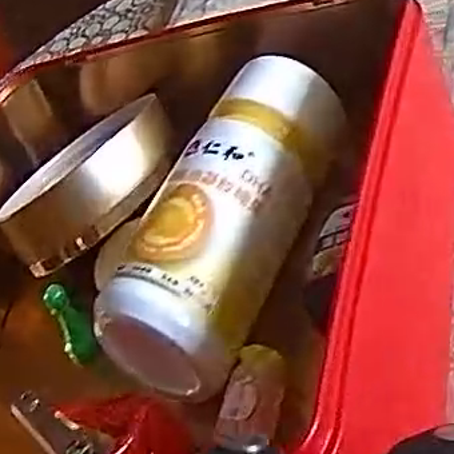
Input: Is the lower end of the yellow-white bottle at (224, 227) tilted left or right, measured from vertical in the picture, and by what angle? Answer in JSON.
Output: {"direction": "left", "degrees": 29}
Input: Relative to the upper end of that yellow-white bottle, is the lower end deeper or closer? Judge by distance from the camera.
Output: closer
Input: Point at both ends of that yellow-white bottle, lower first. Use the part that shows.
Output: (142, 387) and (317, 72)
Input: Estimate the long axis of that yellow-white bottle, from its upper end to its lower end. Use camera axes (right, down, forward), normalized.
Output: [-0.46, 0.74, -0.50]
